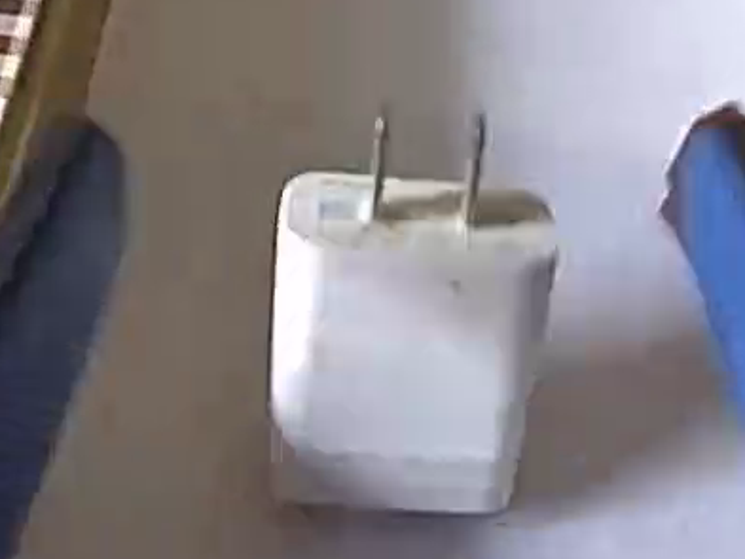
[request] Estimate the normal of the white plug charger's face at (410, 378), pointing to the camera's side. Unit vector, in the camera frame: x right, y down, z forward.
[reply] (-0.06, 0.61, -0.79)
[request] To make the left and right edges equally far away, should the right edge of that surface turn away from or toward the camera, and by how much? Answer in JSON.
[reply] {"turn": "away", "degrees": 2}
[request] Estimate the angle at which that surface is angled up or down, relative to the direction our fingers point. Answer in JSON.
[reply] {"direction": "down", "degrees": 1}
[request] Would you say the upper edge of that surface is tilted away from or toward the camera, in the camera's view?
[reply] Toward
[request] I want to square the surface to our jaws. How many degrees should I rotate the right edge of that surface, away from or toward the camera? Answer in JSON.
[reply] {"turn": "away", "degrees": 3}
